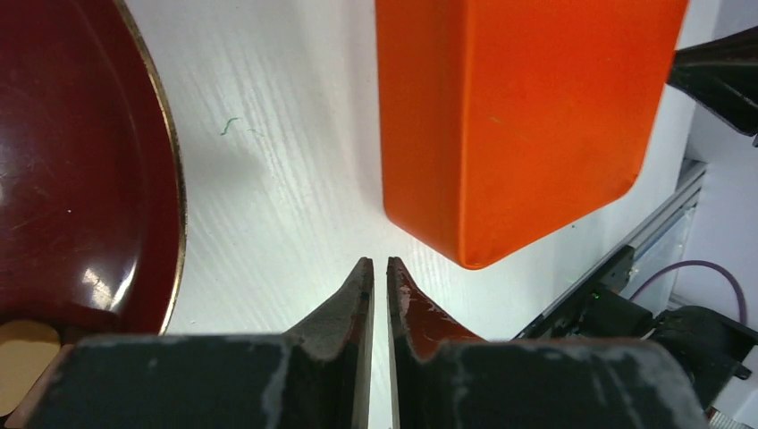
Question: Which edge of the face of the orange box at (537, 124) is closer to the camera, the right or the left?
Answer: Left.

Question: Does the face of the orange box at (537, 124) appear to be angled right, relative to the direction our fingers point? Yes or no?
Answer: Yes.

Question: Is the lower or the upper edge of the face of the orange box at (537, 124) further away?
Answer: Lower.

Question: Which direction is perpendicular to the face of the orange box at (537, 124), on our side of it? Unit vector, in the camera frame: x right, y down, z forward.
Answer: x=0.56, y=0.33, z=-0.76

